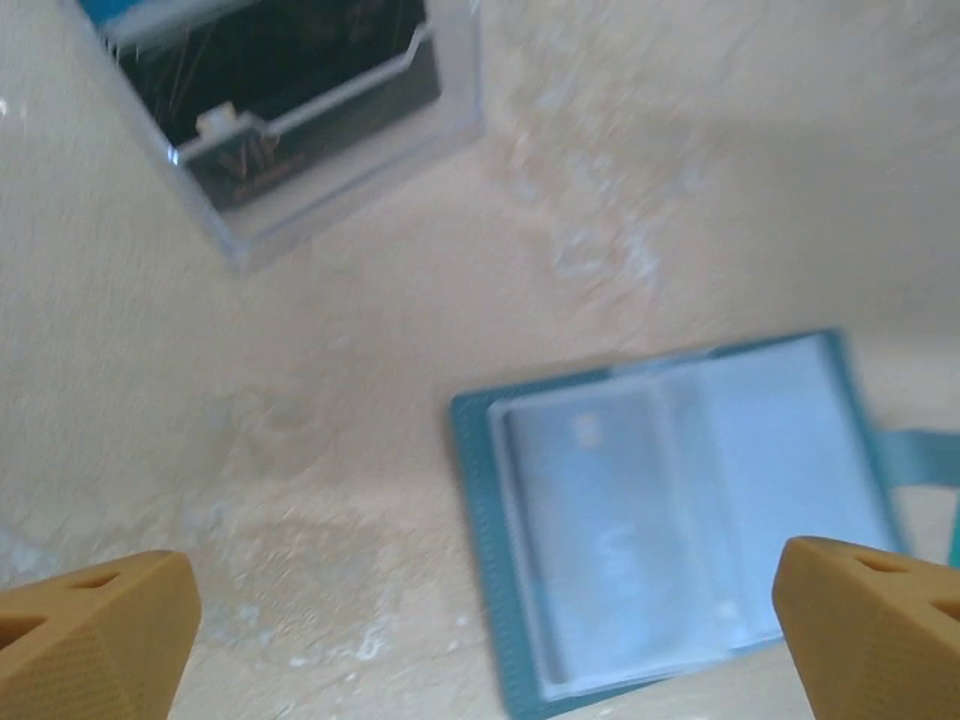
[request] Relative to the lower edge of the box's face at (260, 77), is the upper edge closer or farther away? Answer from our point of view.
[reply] Closer
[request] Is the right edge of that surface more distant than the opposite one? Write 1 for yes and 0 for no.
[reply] 1
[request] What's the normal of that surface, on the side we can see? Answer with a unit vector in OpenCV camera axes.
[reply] x=0.60, y=0.62, z=-0.51
